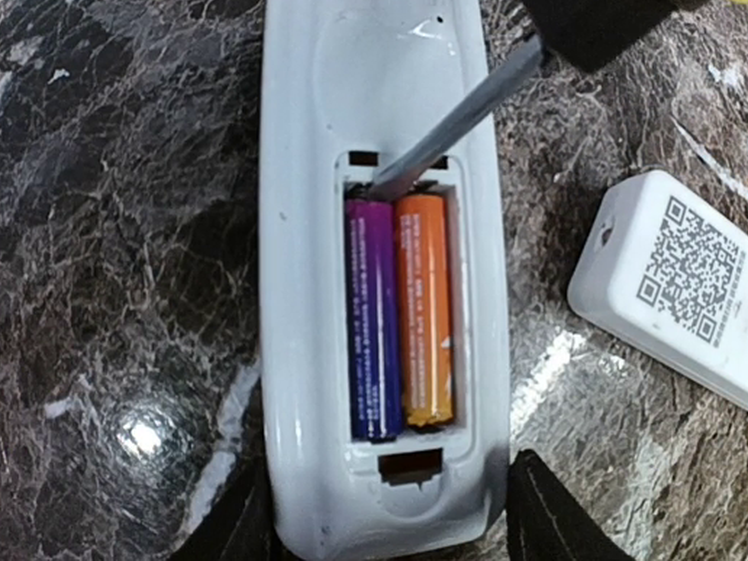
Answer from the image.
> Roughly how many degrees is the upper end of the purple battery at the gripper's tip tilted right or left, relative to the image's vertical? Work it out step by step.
Ends: upper [367, 200]; lower [377, 440]
Result: Left by 2 deg
